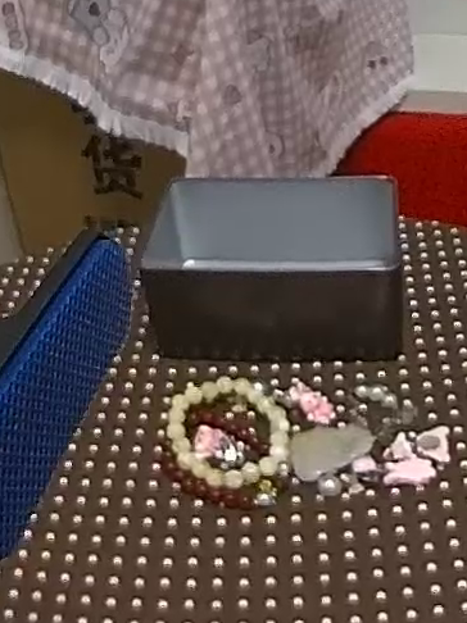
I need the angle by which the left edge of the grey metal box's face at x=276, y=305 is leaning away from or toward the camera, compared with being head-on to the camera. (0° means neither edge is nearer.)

Away from the camera by 7°

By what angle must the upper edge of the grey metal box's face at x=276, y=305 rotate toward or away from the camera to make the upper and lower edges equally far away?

Turn it away from the camera by 41°

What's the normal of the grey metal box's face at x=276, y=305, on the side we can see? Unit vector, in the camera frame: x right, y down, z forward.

[-0.14, 0.65, -0.74]

